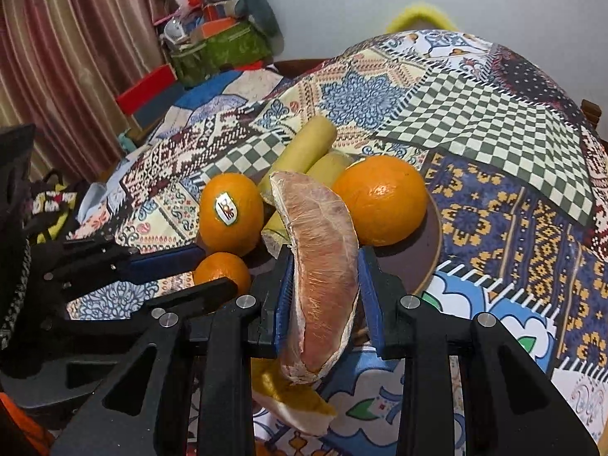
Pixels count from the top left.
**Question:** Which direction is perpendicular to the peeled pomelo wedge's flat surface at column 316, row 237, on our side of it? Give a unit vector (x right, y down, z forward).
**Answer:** x=0.35, y=-0.46, z=-0.81

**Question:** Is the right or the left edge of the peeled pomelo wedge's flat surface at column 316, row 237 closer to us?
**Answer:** The left edge.

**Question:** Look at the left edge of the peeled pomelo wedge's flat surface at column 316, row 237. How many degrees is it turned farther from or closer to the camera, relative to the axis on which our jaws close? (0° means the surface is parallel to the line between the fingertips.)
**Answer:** 24° closer to the camera.

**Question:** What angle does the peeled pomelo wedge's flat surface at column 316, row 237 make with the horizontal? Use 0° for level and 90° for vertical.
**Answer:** 32°.

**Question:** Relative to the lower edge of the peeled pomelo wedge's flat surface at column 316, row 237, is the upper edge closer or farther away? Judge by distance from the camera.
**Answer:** Farther away.

